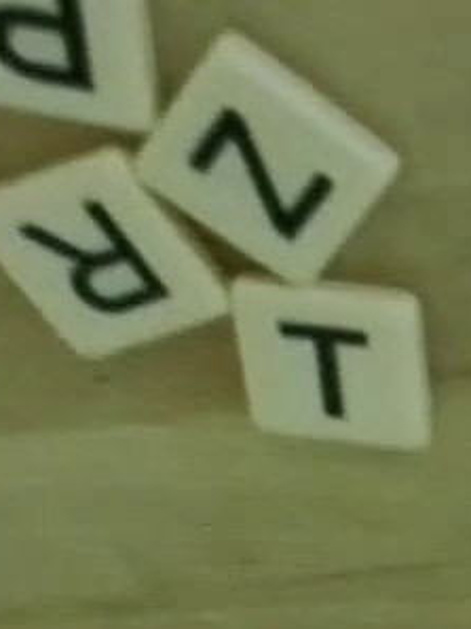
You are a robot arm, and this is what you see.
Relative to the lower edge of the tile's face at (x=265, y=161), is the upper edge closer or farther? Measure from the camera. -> Closer
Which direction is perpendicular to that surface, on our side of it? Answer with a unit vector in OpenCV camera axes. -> x=-0.31, y=0.45, z=-0.84
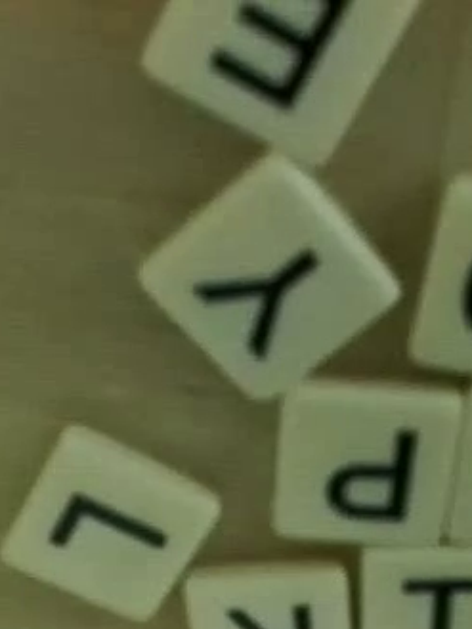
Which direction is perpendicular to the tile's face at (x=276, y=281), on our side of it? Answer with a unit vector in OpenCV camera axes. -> x=-0.02, y=0.44, z=-0.90
